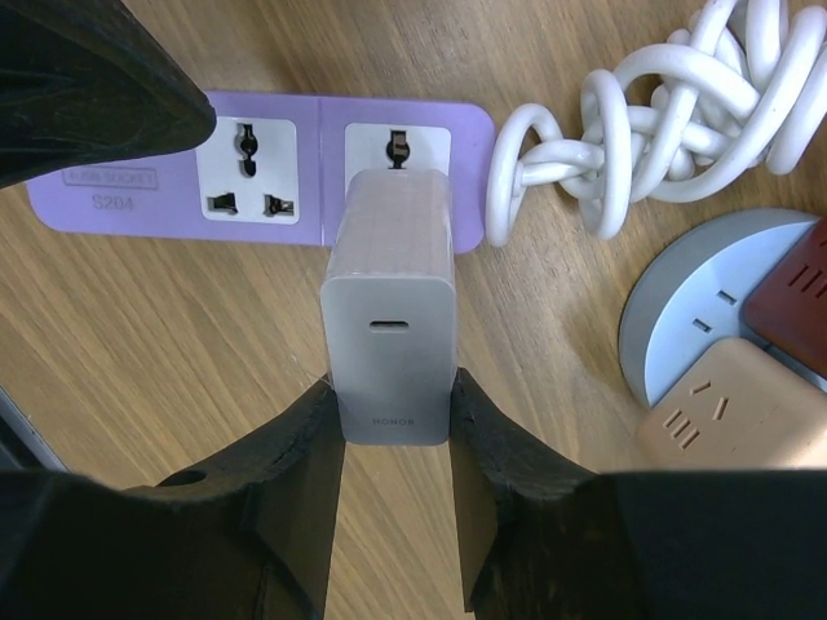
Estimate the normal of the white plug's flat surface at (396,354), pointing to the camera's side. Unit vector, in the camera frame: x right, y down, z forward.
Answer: (-0.04, 0.58, -0.82)
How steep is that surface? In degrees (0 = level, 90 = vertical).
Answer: 14 degrees
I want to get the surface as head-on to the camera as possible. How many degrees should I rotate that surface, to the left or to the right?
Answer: turn it 5 degrees right
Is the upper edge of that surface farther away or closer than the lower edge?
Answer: closer
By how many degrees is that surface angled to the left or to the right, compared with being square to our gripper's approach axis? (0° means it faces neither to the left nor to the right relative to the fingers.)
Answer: 2 degrees left
